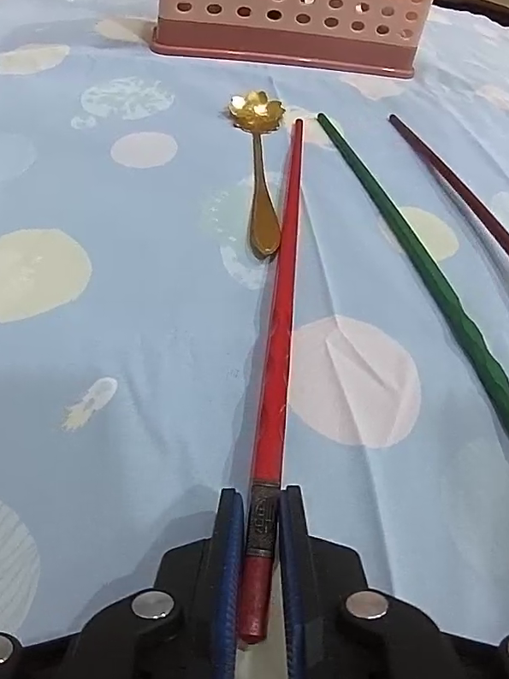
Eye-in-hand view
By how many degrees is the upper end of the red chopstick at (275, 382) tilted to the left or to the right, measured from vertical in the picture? right by 5 deg
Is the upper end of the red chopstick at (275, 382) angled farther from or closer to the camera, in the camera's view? farther
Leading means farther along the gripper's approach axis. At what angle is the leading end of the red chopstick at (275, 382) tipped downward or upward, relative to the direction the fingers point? up by 37 deg
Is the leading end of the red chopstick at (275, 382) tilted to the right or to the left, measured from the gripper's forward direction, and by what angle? right by 7 deg
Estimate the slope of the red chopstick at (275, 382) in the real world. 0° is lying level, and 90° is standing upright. 3 deg
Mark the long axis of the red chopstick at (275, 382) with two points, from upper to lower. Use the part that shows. (298, 119) and (249, 644)
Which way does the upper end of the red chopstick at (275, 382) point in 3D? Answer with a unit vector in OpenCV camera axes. [0.10, -0.75, 0.65]
